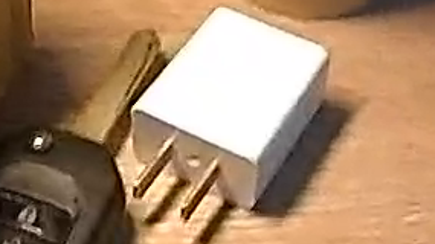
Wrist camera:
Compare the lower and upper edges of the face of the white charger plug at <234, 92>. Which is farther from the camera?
Upper
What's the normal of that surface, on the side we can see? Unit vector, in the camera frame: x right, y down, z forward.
(0.01, -0.66, -0.75)
